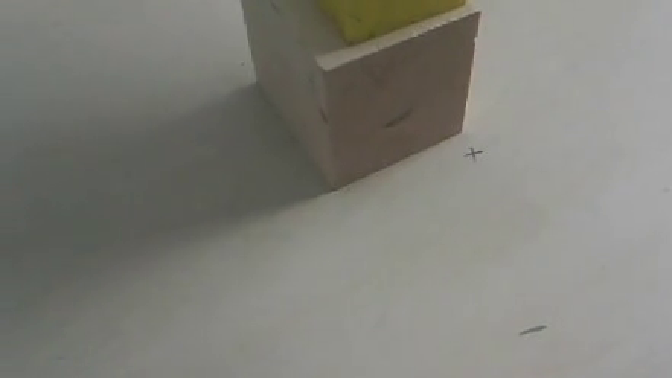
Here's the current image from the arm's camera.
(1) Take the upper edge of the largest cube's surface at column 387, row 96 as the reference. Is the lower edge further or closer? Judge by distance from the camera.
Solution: Further
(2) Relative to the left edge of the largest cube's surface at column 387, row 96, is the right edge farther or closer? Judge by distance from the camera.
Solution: Farther
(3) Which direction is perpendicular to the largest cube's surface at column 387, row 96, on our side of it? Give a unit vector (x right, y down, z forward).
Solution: [0.48, 0.70, -0.52]
